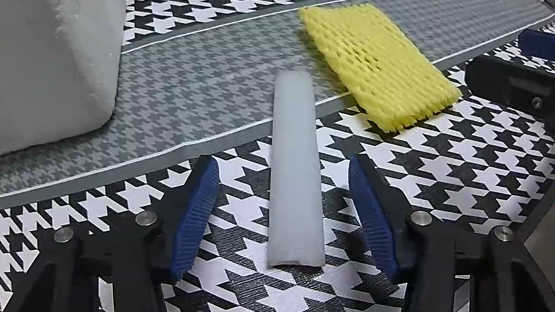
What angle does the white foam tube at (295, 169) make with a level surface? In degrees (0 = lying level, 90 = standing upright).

1°

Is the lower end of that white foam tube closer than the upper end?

yes

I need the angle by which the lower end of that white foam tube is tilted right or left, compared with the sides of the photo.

right by 1°

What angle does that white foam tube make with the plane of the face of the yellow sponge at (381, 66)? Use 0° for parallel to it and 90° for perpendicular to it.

0°

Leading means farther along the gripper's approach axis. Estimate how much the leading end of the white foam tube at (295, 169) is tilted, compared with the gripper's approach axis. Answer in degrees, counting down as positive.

-30

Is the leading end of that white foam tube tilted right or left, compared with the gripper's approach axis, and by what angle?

0°

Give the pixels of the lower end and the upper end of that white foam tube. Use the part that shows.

(297, 268) and (292, 70)

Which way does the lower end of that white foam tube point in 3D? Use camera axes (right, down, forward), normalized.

(-0.01, 0.86, -0.51)

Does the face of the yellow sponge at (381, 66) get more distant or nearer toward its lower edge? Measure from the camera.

nearer

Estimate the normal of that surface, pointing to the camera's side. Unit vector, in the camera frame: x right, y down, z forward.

(0.06, -0.50, -0.86)

